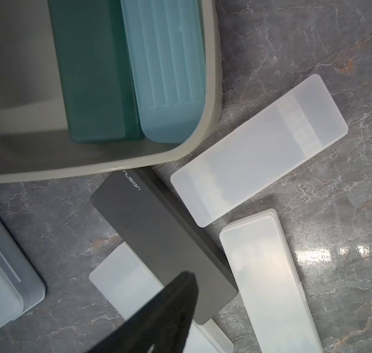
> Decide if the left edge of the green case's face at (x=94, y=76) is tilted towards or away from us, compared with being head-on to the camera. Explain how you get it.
Normal (right, down, forward): (-0.45, 0.13, -0.88)
Result: away
